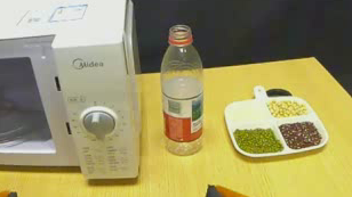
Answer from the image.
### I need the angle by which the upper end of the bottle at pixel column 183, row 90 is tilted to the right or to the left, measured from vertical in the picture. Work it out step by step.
Ends: upper column 180, row 25; lower column 183, row 155
Result: 1 degree left.

